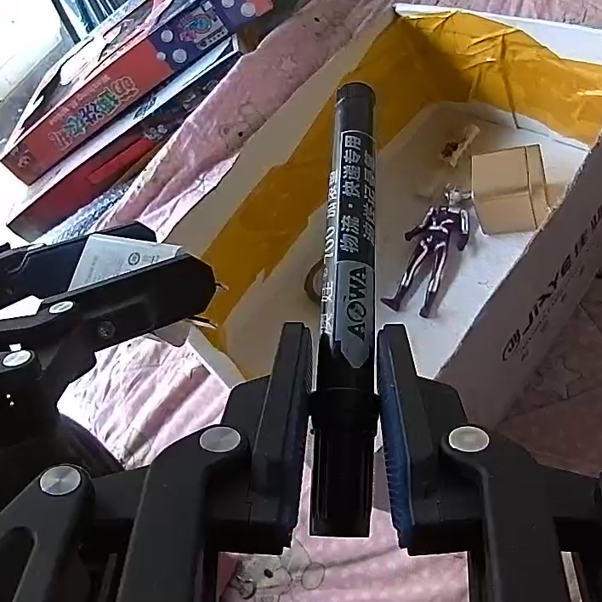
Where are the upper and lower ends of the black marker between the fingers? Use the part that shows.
(355,82) and (339,536)
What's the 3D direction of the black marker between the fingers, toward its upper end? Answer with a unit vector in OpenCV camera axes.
[0.08, -0.90, 0.44]
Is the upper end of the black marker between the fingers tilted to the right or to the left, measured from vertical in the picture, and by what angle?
2° to the right
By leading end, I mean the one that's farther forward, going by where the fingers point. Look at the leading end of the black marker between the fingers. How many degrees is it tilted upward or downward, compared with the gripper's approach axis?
38° upward
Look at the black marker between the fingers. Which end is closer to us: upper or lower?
the lower end
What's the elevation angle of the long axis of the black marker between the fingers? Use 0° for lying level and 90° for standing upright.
4°
